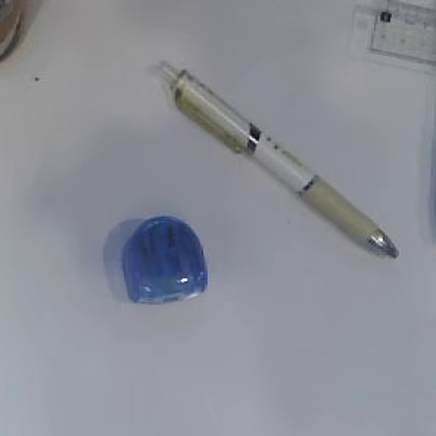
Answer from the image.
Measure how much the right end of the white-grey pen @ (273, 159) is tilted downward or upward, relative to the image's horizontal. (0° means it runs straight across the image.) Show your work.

Ends: right (398, 255); left (157, 69)
Result: Downward by 38 degrees

